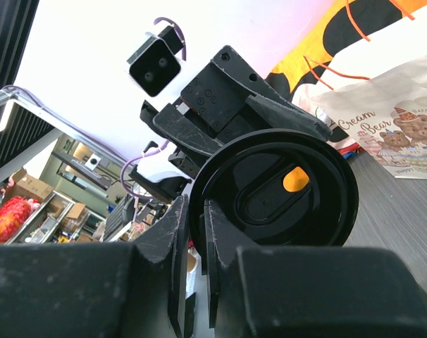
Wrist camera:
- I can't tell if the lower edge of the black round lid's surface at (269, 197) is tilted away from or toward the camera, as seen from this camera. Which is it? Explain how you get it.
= Normal (right, down, forward): x=0.16, y=0.23, z=-0.96
Result: Away from the camera
